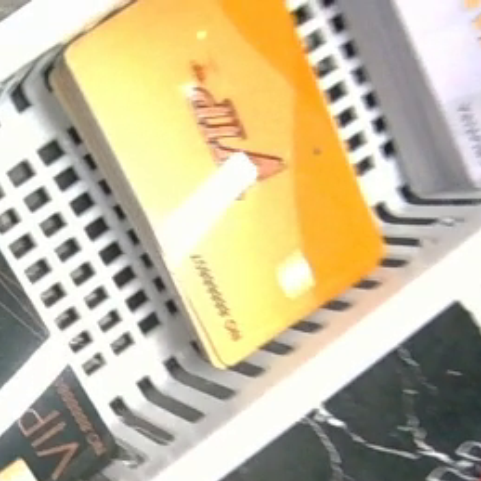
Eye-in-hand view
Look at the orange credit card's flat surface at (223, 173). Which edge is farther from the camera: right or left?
the right edge
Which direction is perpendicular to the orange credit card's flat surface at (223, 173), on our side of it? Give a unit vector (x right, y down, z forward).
[0.52, -0.03, -0.85]
